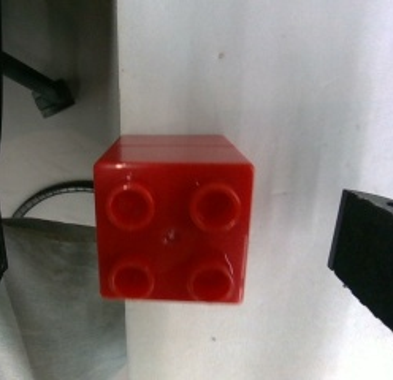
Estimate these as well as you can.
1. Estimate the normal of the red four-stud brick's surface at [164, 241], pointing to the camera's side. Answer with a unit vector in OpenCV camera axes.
x=0.10, y=0.27, z=-0.96
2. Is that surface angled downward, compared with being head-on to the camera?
Yes.
